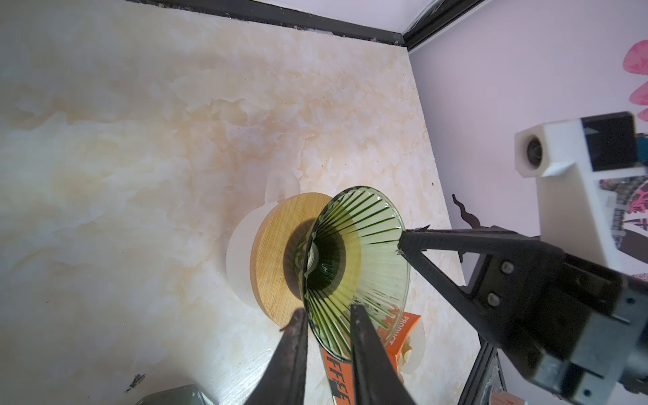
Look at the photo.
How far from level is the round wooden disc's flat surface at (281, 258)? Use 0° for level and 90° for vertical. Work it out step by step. Normal (right, down, forward): (0.58, -0.09, -0.81)
Up: (0.60, -0.09, -0.79)
Result: 2 deg
